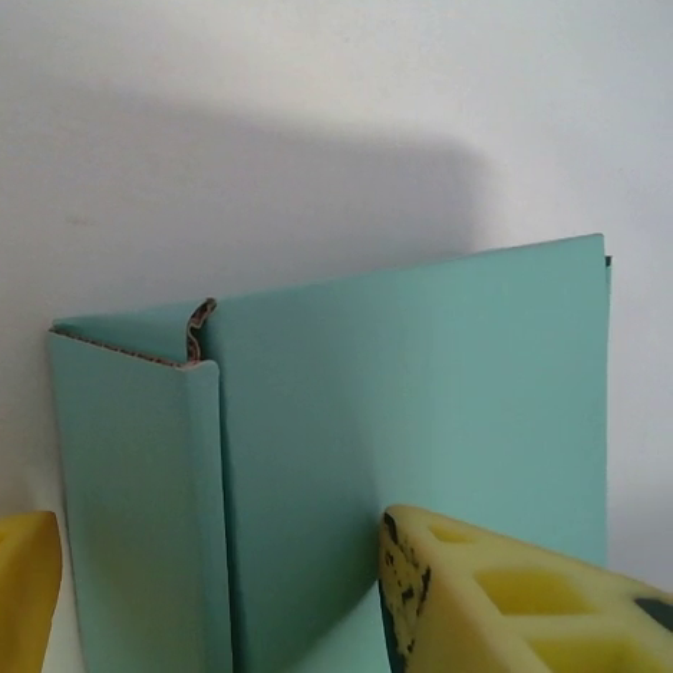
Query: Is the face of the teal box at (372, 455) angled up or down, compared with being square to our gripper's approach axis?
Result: Up
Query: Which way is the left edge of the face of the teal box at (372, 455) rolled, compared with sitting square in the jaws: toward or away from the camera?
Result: Toward the camera
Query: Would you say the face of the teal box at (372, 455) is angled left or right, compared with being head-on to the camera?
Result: Right
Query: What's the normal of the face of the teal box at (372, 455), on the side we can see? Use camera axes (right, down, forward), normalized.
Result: [0.77, 0.06, -0.64]
